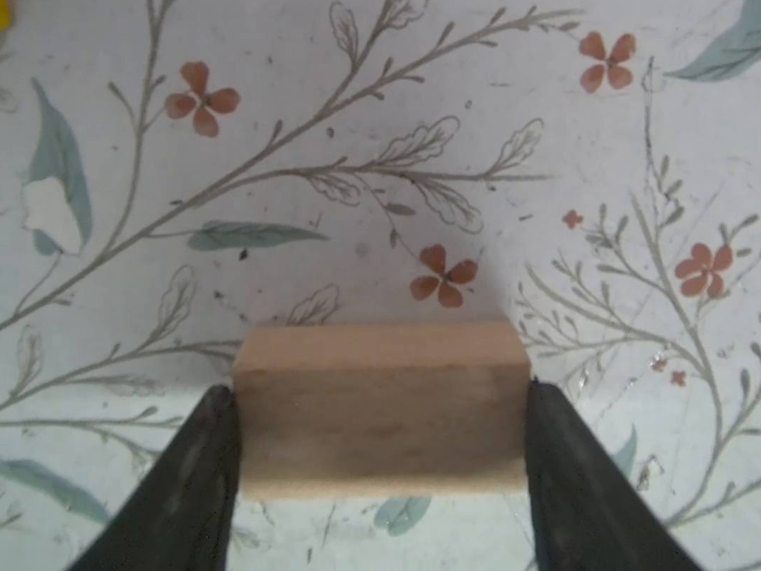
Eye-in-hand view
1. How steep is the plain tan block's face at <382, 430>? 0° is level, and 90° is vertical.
3 degrees
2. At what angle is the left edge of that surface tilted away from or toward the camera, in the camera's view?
0 degrees
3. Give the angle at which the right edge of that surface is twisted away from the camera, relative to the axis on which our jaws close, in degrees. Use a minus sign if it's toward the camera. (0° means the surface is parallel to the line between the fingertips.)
0
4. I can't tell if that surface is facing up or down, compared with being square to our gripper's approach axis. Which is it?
Up
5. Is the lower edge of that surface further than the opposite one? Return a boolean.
True
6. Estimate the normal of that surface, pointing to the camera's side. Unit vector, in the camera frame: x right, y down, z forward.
(0.00, 0.40, -0.92)
